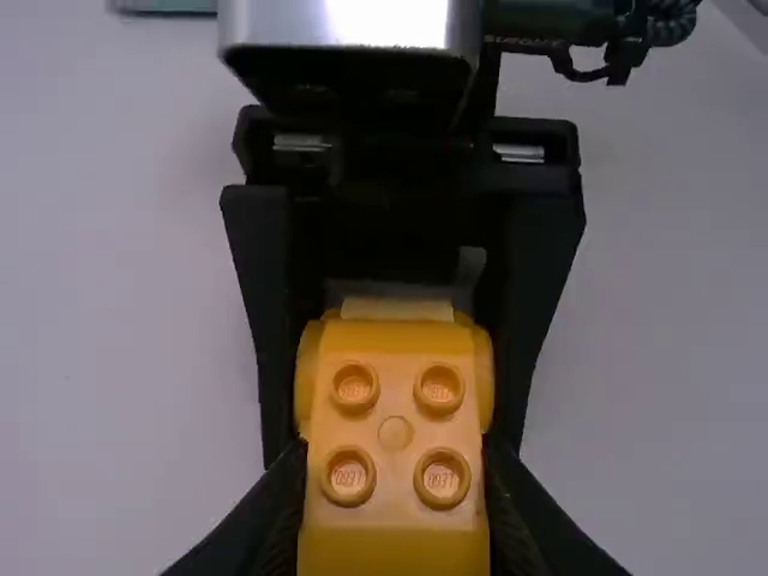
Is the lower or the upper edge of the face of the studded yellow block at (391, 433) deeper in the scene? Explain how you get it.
Normal (right, down, forward): x=-0.02, y=-0.54, z=-0.84
Result: the upper edge
